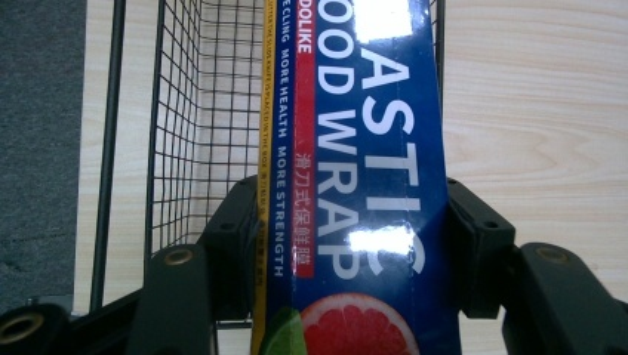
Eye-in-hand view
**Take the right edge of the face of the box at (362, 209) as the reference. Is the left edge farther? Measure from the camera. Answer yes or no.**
no

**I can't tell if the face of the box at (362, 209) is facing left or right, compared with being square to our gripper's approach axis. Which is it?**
right

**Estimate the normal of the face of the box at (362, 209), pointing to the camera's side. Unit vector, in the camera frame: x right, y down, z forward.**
[0.18, -0.22, -0.96]

